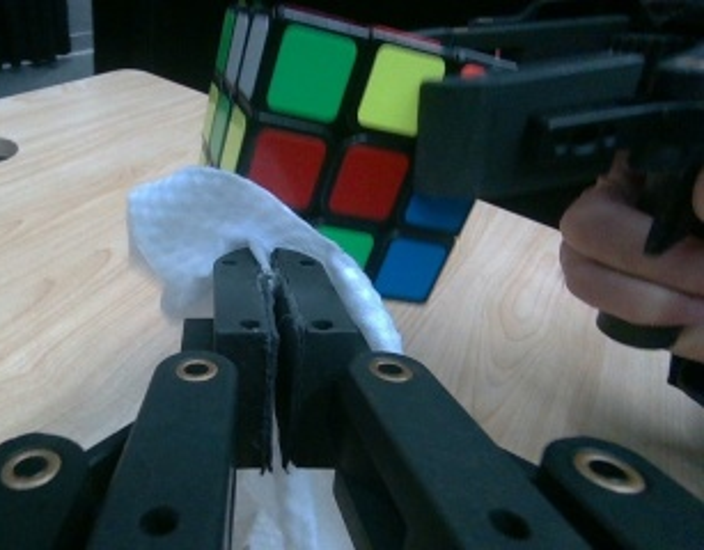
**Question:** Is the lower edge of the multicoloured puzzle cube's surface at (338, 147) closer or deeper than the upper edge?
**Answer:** deeper

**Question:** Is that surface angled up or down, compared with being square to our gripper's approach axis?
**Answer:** down

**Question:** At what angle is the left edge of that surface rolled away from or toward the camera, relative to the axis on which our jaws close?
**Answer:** toward by 7 degrees

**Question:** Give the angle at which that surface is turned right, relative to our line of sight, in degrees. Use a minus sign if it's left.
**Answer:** 20

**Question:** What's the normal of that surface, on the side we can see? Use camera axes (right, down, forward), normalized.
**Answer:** (0.33, 0.49, -0.80)

